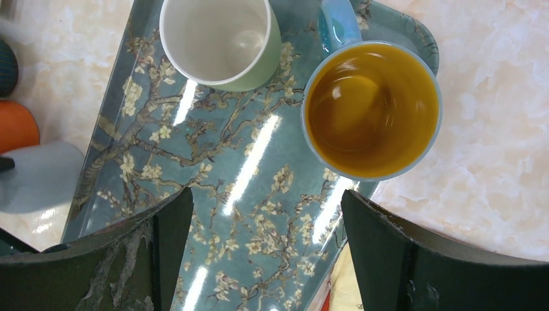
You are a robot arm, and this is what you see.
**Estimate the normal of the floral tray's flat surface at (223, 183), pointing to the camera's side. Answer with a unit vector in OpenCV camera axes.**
(-0.17, 0.14, -0.98)

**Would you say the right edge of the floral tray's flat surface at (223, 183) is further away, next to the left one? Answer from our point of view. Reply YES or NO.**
NO

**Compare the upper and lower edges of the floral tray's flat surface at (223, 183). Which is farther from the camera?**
the lower edge

